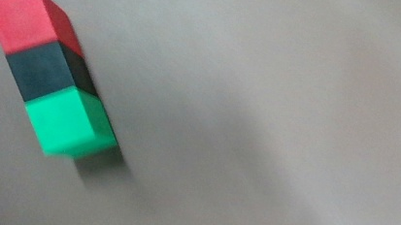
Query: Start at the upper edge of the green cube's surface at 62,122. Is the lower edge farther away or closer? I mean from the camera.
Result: Closer.
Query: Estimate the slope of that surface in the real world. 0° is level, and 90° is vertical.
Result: 4°.
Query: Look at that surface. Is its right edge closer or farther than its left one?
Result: Closer.
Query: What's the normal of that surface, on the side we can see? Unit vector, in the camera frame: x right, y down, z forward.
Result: x=-0.18, y=-0.27, z=-0.95
